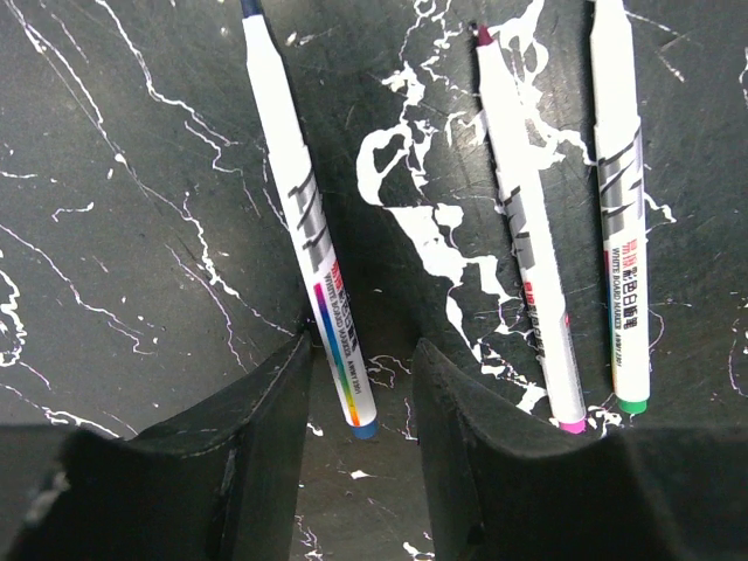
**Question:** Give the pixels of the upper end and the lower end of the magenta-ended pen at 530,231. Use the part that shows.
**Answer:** 481,26 and 575,433

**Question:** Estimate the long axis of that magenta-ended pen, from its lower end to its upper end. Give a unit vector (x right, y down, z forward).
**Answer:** x=-0.35, y=-0.83, z=-0.44

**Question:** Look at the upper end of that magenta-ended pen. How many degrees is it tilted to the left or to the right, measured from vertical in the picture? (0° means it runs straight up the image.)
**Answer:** Left by 13°

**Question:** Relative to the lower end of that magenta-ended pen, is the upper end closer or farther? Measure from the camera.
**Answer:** Closer

